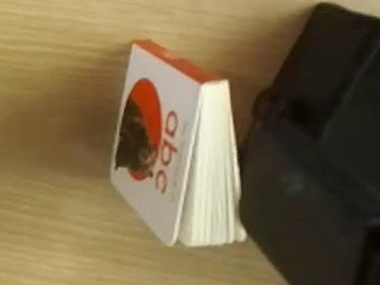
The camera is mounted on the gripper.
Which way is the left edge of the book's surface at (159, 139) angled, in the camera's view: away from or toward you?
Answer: Away.
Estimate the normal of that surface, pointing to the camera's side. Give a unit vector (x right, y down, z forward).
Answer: (-0.90, -0.07, -0.42)
